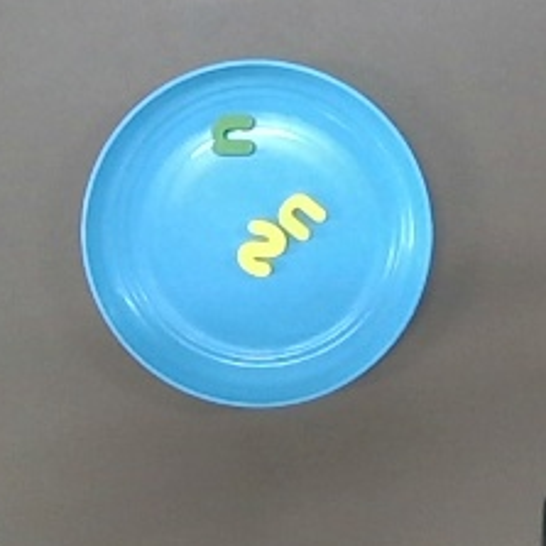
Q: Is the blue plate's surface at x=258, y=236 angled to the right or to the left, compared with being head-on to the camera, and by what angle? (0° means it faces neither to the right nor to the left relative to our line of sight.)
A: 4 degrees left
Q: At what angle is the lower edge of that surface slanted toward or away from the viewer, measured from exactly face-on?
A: 7 degrees away
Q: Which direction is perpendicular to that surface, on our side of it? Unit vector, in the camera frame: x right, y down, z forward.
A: [-0.05, 0.17, -0.98]
